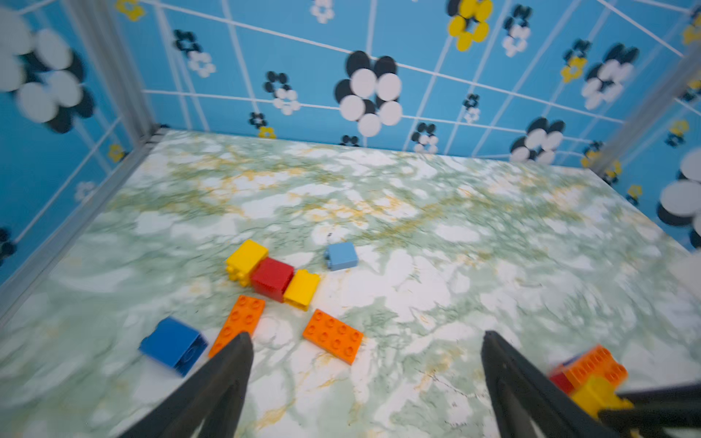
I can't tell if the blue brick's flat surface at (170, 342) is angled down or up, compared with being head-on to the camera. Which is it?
up
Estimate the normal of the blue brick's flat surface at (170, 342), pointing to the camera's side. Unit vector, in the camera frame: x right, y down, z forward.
(0.17, -0.67, -0.72)
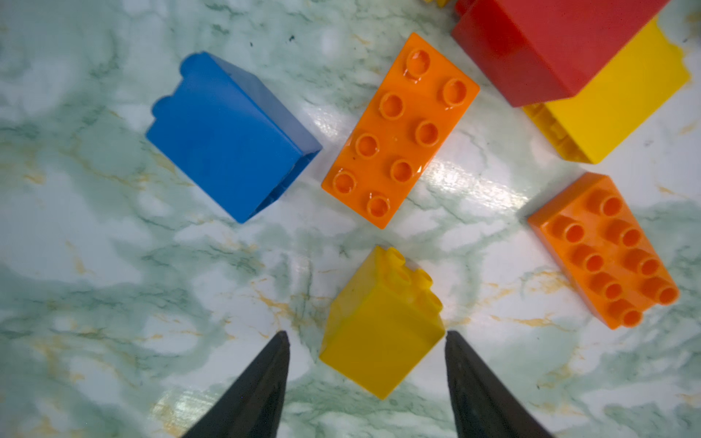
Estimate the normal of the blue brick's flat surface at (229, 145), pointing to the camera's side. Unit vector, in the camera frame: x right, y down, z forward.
(-0.06, 0.31, -0.95)
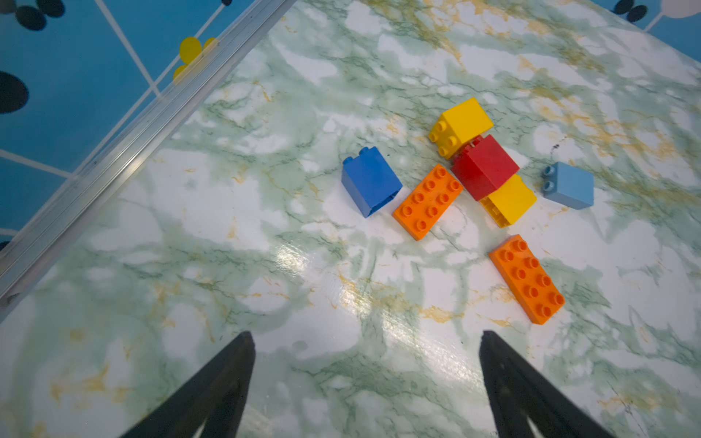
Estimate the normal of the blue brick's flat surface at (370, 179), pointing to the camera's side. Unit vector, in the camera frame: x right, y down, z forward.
(0.04, -0.21, -0.98)
